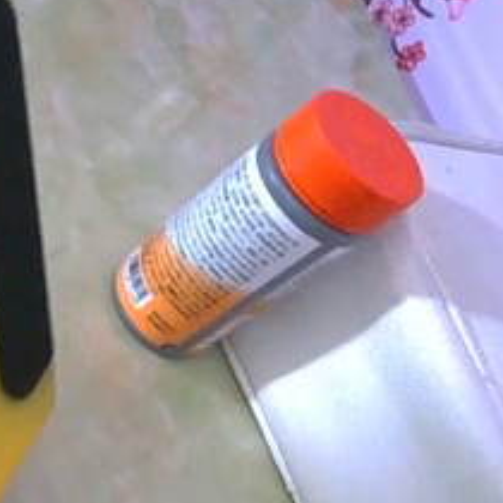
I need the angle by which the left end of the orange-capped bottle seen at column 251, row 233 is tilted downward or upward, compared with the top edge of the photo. 38° downward
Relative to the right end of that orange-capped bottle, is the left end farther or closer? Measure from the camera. Farther
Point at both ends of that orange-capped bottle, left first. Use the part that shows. column 129, row 329 and column 392, row 123
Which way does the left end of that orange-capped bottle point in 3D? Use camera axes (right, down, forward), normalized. [-0.69, 0.56, 0.47]
